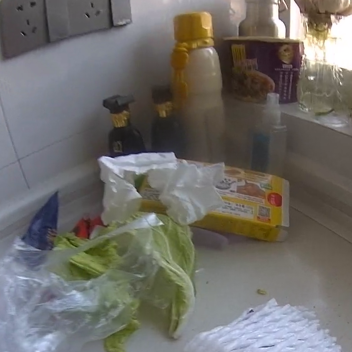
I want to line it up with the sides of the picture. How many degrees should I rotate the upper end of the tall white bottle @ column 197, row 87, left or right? turn it right by 8 degrees
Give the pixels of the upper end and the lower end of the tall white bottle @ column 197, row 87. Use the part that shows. column 187, row 13 and column 207, row 163
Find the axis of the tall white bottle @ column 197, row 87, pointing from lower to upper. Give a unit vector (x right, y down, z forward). x=-0.19, y=-0.93, z=-0.31
